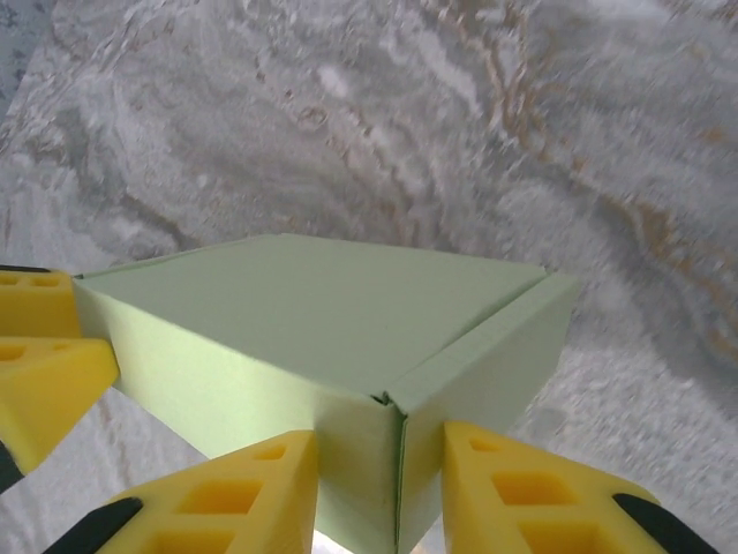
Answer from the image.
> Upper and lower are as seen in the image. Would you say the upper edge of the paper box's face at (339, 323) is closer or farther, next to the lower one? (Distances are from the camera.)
Farther
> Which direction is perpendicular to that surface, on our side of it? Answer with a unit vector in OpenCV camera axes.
x=-0.03, y=-0.95, z=-0.30
